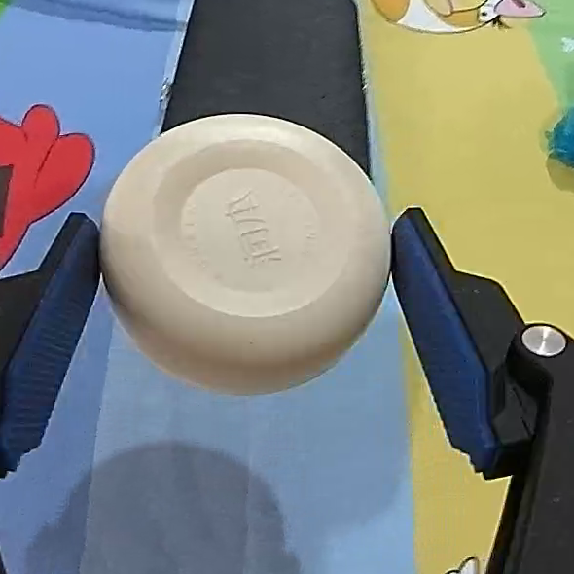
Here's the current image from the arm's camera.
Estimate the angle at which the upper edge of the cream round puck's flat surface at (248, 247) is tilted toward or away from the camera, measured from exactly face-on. 25 deg away from the camera
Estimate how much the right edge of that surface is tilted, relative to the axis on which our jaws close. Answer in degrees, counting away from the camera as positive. 5
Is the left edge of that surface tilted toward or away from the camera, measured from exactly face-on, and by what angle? 7 deg toward the camera
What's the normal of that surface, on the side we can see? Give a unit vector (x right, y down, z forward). x=0.17, y=-0.36, z=-0.92
